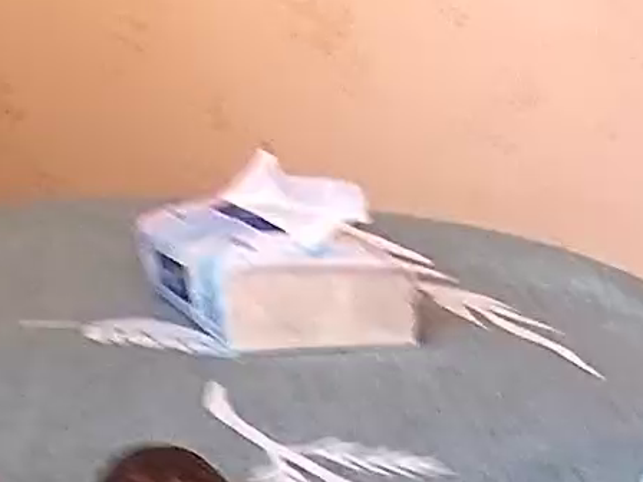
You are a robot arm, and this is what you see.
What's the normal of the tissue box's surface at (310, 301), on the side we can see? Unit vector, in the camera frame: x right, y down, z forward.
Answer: (0.40, 0.13, -0.91)
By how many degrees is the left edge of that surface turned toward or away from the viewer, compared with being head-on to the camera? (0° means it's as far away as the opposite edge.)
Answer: 23° toward.
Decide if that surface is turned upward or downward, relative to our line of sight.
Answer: Down.
